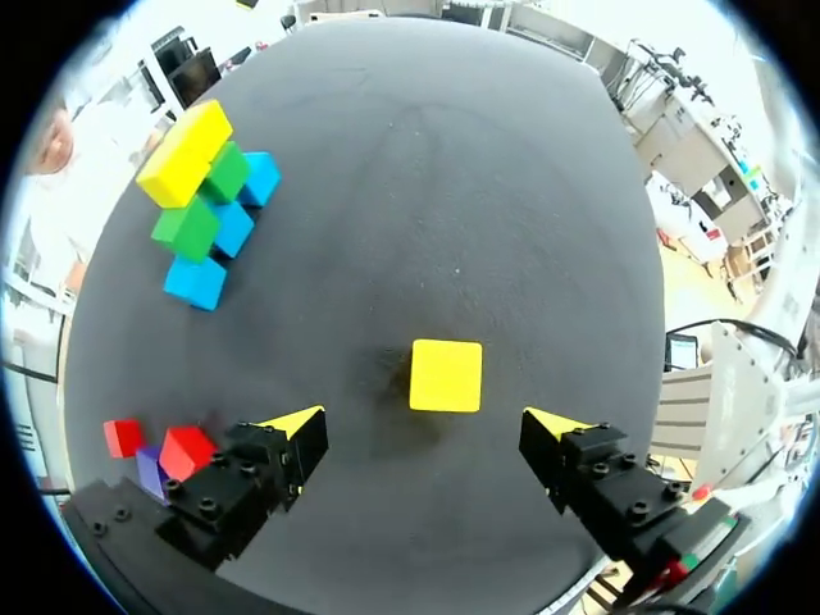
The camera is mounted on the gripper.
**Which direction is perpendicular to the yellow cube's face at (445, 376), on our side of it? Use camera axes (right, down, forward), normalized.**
(0.02, -0.26, -0.96)

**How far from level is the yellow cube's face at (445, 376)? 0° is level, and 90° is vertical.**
1°.

